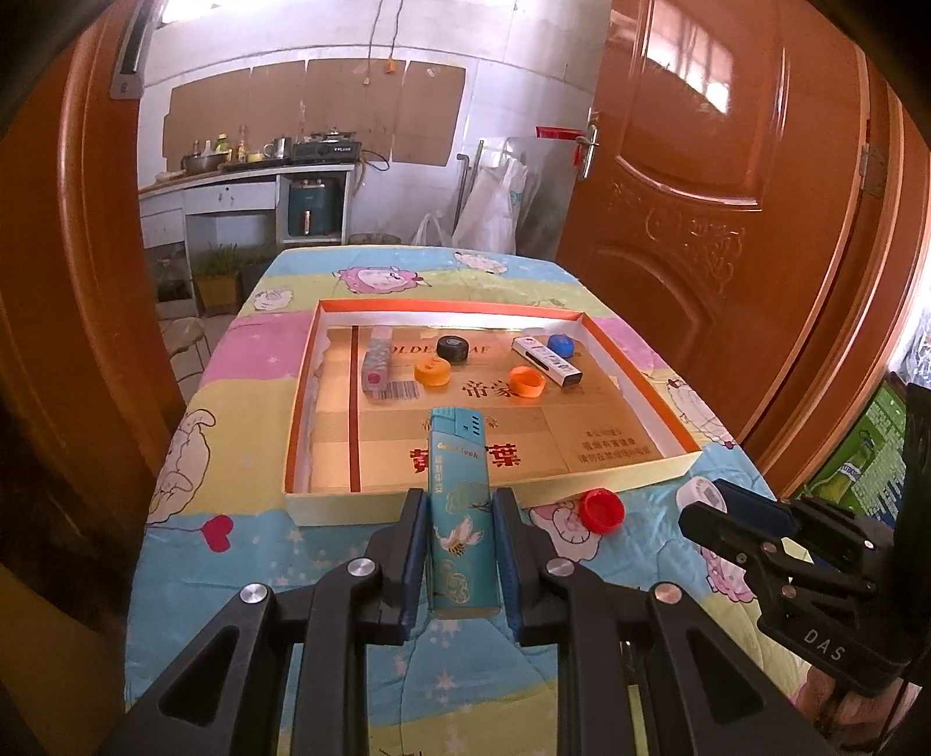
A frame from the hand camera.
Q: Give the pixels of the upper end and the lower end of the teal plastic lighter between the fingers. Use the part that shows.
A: (454, 407) and (465, 618)
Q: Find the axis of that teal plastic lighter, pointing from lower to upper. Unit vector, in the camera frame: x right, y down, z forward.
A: x=-0.06, y=-0.74, z=0.67
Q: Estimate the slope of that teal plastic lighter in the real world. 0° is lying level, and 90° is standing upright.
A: 10 deg
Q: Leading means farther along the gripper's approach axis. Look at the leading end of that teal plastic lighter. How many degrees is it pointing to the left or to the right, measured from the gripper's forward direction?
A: 4 deg to the left
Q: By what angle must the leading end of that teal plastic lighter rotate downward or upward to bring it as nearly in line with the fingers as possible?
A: turn it 37 deg downward
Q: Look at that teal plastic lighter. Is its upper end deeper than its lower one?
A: yes
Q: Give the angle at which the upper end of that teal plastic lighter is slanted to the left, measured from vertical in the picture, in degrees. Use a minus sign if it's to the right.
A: 3
